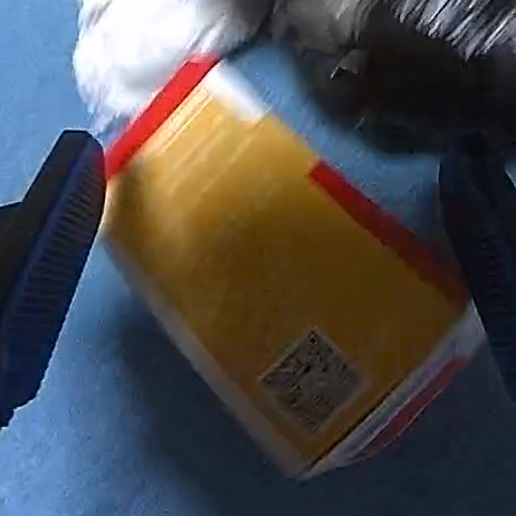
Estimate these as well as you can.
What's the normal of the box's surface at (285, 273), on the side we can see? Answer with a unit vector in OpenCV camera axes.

x=-0.39, y=-0.18, z=-0.90

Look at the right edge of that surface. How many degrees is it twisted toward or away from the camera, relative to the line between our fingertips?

Toward the camera by 23 degrees.

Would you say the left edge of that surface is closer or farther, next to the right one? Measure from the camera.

Farther.

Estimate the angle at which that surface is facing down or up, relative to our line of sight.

Up by 10 degrees.

